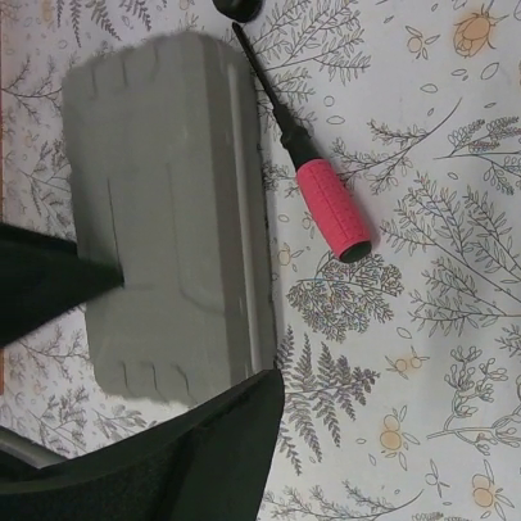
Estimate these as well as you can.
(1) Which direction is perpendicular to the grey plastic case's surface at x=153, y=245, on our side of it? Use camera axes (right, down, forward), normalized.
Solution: [-0.65, 0.03, -0.76]
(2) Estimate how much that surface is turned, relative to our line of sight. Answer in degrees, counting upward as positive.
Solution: -2
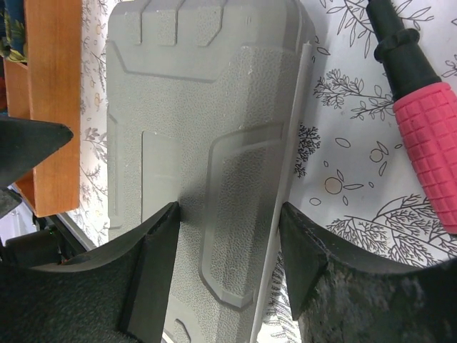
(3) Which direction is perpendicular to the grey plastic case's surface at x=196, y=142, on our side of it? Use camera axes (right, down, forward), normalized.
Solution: [-0.60, 0.16, -0.78]
